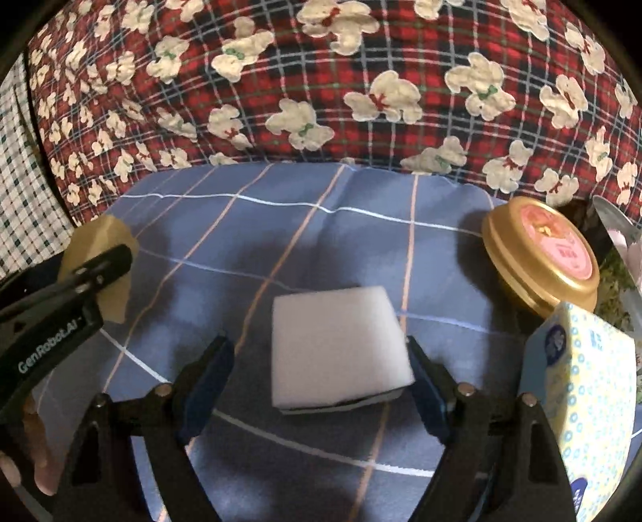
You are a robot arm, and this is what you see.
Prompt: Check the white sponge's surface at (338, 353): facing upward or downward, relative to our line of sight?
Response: Upward.

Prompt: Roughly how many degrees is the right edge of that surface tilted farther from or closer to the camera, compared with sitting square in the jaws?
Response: Closer to the camera by 4°.

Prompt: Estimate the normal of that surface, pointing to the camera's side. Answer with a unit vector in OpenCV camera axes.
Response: x=-0.05, y=-0.69, z=-0.72

